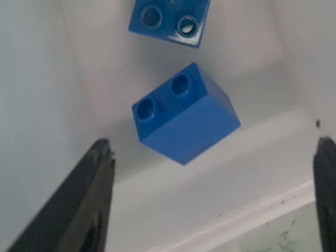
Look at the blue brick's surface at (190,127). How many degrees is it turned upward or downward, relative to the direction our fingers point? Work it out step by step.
Normal (right, down, forward): (0.24, 0.76, -0.60)
Fingers: (0.08, -0.78, 0.63)
Result: 2 degrees downward
